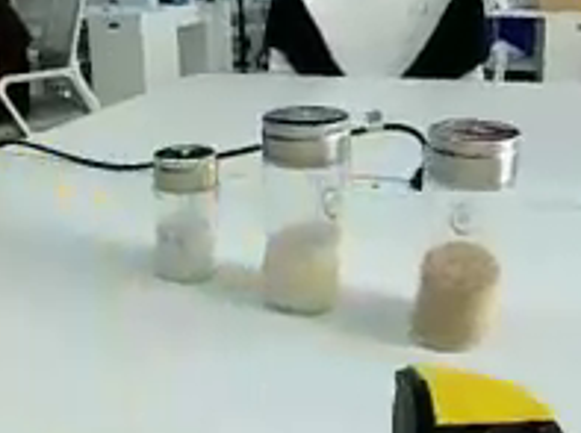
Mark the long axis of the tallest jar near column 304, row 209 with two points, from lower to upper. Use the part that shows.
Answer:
column 294, row 311 and column 310, row 106
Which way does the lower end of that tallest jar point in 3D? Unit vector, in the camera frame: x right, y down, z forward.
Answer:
(-0.06, 0.93, 0.37)
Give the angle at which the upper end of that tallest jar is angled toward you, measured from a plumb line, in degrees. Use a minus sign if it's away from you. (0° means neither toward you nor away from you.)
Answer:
-1
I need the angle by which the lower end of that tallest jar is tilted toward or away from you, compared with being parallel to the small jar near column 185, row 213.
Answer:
1° away from me.
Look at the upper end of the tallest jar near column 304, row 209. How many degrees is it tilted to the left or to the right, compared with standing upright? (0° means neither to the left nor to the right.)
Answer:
3° to the right.
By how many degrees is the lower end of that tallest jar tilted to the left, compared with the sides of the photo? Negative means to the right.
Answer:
5
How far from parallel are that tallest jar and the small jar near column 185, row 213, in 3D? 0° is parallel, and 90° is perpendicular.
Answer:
1°.
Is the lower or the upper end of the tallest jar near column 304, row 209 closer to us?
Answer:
The upper end.
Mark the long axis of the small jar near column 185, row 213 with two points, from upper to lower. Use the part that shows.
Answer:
column 187, row 145 and column 182, row 281
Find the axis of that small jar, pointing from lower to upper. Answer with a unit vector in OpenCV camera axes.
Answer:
(0.08, -0.93, -0.35)
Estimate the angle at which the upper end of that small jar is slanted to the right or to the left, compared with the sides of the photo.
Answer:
2° to the right.
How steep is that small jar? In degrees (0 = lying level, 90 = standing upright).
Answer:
85°.
